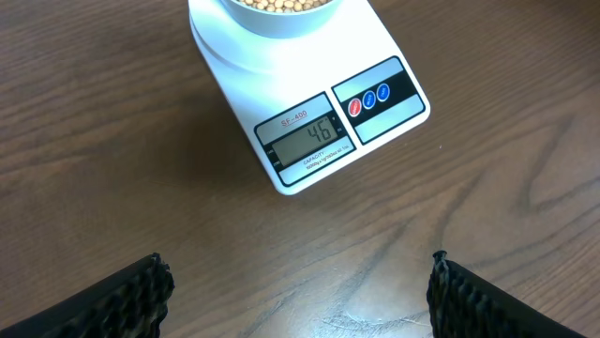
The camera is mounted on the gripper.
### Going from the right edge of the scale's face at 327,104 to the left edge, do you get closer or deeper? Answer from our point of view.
Closer

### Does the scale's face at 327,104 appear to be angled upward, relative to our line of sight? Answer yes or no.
Yes

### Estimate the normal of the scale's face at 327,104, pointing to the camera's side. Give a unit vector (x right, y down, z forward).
(0.12, -0.09, -0.99)

